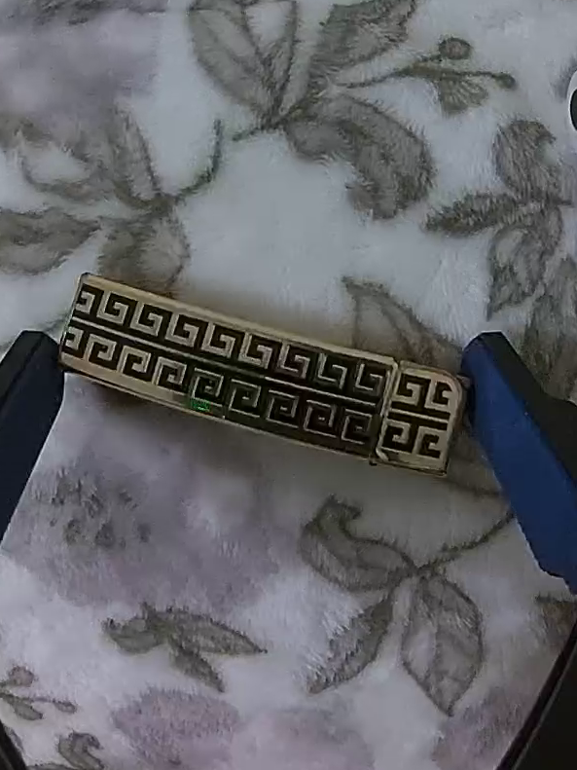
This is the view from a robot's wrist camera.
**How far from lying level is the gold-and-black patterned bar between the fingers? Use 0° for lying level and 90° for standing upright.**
1 degree

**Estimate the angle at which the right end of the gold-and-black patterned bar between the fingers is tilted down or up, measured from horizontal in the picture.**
16 degrees down

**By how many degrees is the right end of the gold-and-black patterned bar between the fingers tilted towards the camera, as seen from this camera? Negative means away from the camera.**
3

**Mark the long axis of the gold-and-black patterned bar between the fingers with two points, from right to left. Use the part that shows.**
460,429 and 66,315

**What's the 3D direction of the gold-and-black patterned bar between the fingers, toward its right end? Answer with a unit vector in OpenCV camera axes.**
x=0.96, y=0.28, z=0.00

